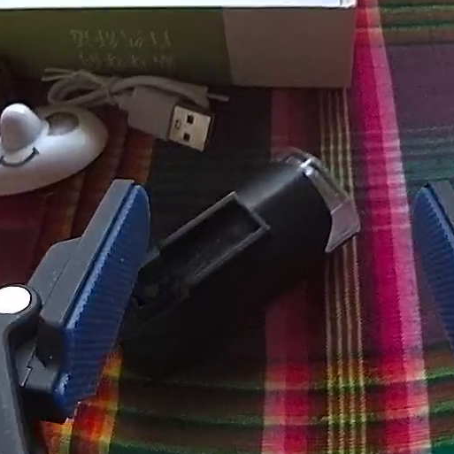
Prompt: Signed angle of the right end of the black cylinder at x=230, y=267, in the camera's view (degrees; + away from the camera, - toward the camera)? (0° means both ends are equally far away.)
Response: 4

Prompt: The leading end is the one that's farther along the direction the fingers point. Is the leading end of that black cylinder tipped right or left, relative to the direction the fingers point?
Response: Right

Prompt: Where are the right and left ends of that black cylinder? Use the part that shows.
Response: x=333, y=174 and x=124, y=355

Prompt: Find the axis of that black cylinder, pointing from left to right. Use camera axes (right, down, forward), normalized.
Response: [0.75, -0.65, 0.11]

